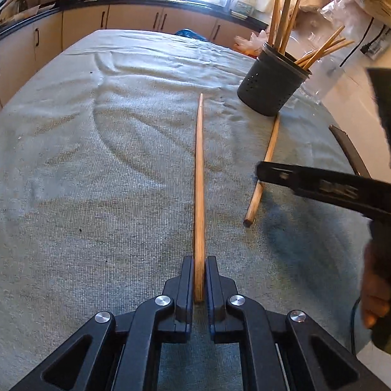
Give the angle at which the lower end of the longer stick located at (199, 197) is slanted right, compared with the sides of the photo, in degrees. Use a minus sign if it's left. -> 0
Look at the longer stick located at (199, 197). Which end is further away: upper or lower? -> The upper end.
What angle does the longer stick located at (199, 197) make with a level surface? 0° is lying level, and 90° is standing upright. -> 3°.
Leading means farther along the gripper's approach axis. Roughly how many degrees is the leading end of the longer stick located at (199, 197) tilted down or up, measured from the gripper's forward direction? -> 45° up.
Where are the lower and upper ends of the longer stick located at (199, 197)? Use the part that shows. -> (199, 301) and (199, 93)
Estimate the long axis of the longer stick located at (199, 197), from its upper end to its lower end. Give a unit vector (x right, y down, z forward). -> [-0.01, 0.83, -0.56]
